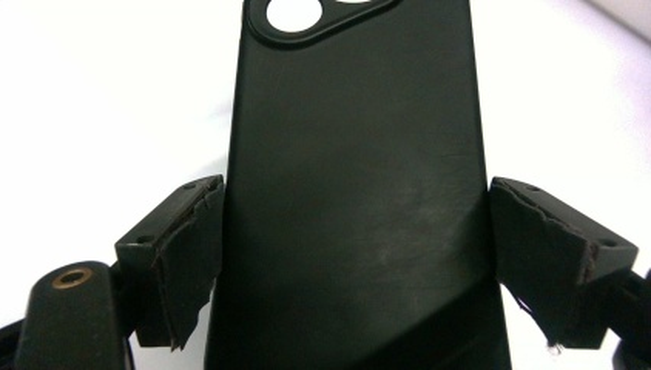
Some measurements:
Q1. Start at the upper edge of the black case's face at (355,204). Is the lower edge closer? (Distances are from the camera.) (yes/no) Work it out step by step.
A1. Normal (right, down, forward): [0.00, -0.25, -0.97]
Result: Yes.

